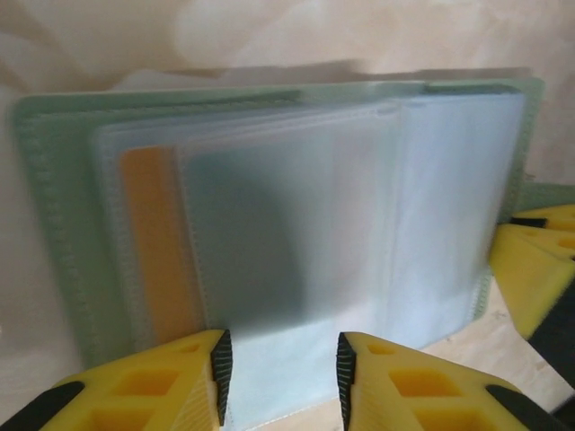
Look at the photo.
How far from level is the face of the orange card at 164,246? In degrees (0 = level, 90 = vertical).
7 degrees
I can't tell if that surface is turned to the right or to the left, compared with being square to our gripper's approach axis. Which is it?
To the right
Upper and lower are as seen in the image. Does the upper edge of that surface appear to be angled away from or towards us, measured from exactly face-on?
Towards us
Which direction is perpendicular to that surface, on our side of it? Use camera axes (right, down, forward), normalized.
x=0.36, y=0.34, z=-0.87
